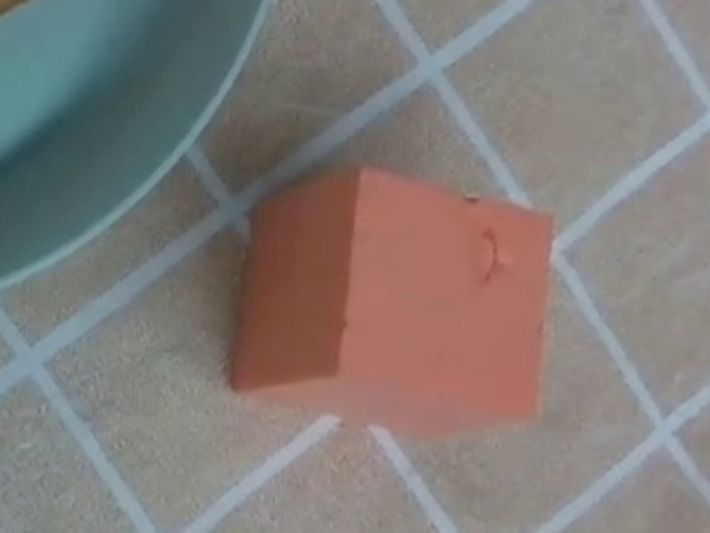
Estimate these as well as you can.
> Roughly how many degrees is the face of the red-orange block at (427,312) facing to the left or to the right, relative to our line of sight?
To the right by 34 deg
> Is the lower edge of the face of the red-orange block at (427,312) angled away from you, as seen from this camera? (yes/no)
No
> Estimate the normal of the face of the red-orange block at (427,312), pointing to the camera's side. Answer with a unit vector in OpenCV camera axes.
x=0.52, y=-0.14, z=-0.84
